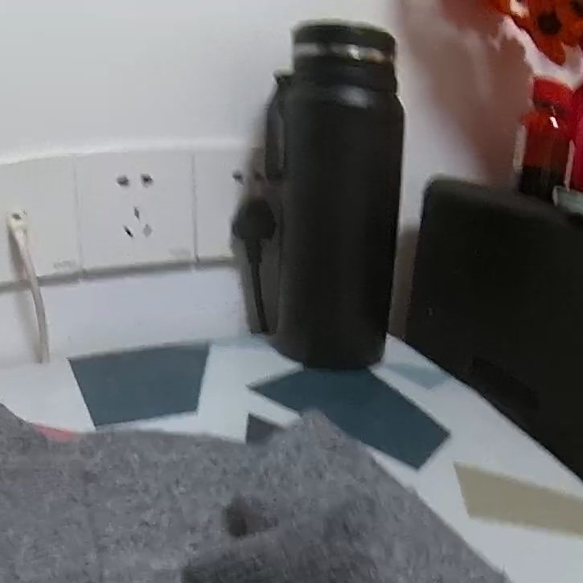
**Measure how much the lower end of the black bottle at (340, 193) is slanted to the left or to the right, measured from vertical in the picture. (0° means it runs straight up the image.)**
to the left by 1°

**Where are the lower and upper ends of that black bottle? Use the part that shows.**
(331, 369) and (338, 22)

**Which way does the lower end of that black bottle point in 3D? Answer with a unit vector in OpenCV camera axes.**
(-0.04, 0.96, 0.26)

